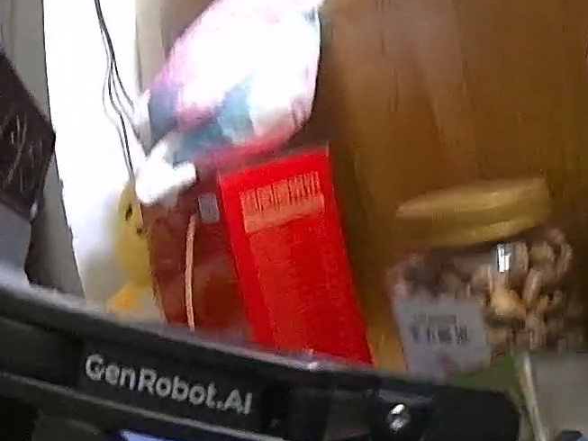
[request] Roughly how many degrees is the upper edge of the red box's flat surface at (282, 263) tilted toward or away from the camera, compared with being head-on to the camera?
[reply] 0°
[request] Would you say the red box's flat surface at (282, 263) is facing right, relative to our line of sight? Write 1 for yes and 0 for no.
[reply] 1
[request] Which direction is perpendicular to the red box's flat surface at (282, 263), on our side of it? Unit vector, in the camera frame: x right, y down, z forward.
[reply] [0.49, -0.04, -0.87]
